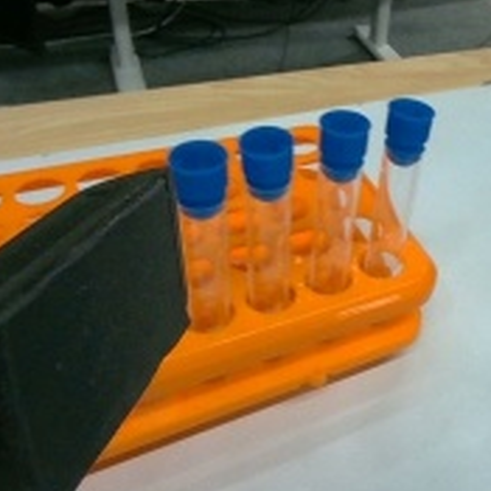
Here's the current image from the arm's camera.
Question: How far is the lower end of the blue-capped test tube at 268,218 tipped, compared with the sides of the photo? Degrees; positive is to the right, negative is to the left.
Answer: 1

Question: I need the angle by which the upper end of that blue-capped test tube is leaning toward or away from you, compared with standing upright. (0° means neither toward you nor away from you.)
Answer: Toward me by 5°.

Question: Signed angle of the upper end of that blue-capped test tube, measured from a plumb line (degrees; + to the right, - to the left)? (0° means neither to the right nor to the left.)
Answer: 0

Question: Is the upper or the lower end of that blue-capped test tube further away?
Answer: The lower end.

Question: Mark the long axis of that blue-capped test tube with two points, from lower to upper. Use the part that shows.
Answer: 269,310 and 267,127

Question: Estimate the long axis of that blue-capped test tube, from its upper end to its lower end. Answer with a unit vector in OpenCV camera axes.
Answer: (0.04, 0.67, 0.74)

